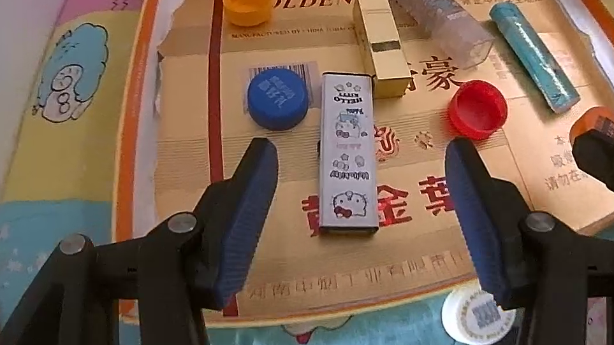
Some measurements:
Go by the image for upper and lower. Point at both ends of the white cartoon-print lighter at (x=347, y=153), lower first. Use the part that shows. (x=349, y=233) and (x=346, y=72)
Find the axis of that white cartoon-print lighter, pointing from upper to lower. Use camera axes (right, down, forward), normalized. [-0.04, 0.94, -0.34]
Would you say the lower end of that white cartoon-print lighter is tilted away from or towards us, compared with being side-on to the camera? towards us
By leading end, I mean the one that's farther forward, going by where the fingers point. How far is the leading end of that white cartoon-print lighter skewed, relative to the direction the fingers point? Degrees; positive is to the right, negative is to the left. -2
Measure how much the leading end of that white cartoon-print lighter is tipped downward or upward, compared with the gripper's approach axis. upward by 36°
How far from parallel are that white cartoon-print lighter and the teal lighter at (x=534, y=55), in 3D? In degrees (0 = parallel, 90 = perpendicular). 19°
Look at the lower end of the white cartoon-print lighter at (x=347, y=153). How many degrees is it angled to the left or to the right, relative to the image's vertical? to the right by 1°
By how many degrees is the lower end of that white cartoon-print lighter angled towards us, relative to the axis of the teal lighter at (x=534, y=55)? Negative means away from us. 3
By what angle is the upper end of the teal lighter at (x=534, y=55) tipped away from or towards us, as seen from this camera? away from us by 19°
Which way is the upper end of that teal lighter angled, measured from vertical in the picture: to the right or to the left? to the left
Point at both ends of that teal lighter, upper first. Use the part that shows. (x=496, y=3) and (x=569, y=109)
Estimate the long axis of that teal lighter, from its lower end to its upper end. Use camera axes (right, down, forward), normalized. [-0.29, -0.90, 0.32]
